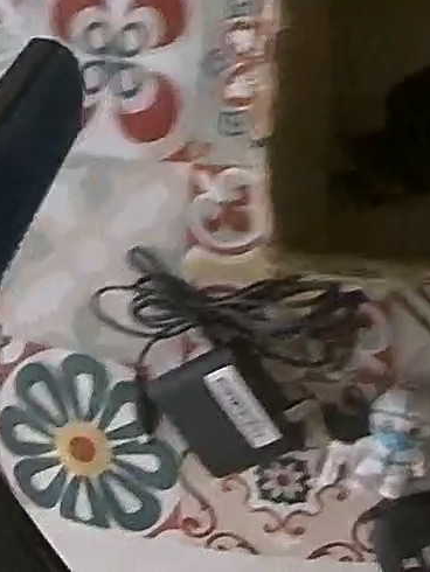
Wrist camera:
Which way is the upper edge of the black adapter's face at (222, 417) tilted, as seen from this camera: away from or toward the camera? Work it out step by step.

Normal (right, down, forward): x=-0.27, y=0.16, z=-0.95
Result: toward

